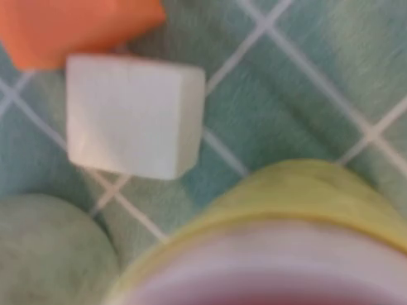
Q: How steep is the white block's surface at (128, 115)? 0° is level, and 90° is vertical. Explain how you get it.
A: Normal (right, down, forward): (-0.24, 0.19, -0.95)
Up: (-0.24, 0.15, -0.96)
Result: 3°.
